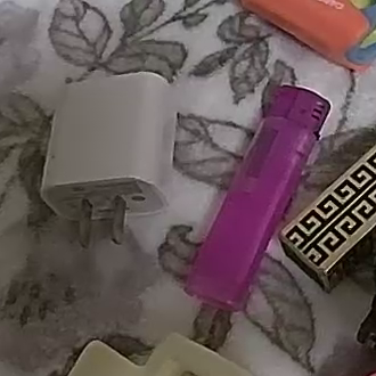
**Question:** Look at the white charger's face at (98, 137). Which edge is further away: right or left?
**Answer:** the left edge

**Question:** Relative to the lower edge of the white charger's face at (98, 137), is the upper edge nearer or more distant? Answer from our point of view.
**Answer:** more distant

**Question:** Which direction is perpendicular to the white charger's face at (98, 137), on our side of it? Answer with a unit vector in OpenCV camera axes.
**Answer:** (-0.29, -0.42, -0.86)

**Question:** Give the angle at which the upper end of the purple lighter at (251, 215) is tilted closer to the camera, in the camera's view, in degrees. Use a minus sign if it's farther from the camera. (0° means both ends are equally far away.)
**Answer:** -18

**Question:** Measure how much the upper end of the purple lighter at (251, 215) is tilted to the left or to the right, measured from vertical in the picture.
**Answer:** 25 degrees to the right

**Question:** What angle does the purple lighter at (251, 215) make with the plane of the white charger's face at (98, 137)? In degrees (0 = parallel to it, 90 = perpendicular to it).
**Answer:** 1 degree

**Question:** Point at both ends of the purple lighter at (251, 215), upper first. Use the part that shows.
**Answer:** (310, 90) and (193, 341)

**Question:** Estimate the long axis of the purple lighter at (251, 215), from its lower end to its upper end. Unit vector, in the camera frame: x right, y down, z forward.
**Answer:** (0.43, -0.86, 0.30)

